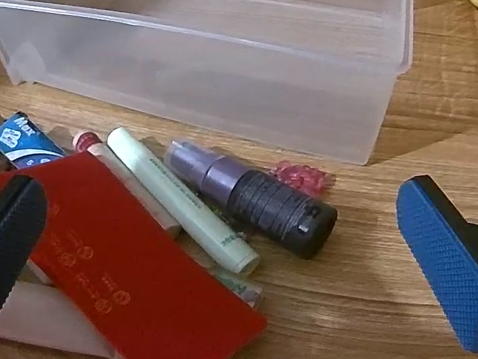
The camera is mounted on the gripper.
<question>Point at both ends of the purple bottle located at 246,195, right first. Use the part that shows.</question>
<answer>327,238 and 166,148</answer>
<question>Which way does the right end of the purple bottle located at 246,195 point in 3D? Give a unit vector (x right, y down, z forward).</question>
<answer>[0.76, 0.43, -0.49]</answer>
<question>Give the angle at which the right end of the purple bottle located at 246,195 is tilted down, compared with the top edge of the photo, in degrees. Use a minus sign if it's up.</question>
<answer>29</answer>
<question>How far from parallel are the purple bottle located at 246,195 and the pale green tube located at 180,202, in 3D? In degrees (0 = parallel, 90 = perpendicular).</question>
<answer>11 deg</answer>
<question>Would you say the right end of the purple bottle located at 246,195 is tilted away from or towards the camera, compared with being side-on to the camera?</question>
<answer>towards</answer>
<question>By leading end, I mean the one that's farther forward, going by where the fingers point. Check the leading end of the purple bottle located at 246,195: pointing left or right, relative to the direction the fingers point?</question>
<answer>left</answer>
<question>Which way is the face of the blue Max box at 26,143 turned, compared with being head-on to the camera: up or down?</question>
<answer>up</answer>
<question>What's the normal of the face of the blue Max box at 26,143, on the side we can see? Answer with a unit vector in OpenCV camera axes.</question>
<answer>[0.19, -0.43, -0.88]</answer>
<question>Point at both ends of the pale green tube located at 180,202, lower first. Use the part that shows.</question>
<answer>251,272 and 113,129</answer>
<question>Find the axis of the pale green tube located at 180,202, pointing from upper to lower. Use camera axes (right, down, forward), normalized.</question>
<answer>[0.67, 0.59, -0.44]</answer>
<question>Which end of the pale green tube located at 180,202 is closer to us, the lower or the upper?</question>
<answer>lower</answer>
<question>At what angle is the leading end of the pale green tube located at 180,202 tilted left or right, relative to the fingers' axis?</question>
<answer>left by 42 deg</answer>
